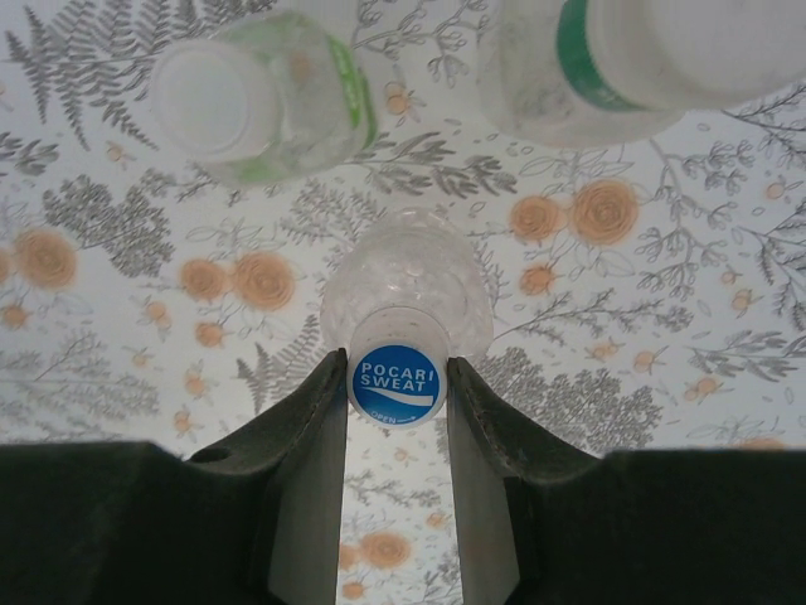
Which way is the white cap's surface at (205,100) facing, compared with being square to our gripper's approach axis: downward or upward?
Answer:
upward
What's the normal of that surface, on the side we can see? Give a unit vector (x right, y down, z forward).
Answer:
(-0.06, 0.35, -0.93)
